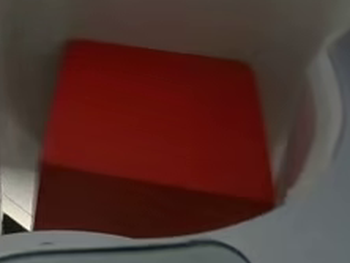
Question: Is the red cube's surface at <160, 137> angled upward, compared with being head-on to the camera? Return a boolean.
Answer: True

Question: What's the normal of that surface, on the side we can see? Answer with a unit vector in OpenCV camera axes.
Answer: (0.16, -0.71, -0.68)

